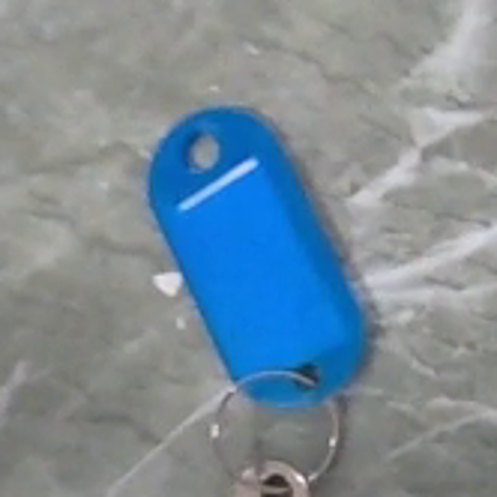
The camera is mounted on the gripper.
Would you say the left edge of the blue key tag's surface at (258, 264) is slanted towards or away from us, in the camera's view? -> Away.
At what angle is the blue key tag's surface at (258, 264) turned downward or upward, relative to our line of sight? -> 12 deg up.
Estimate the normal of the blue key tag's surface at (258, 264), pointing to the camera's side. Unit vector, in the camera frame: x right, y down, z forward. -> x=-0.36, y=-0.21, z=-0.91
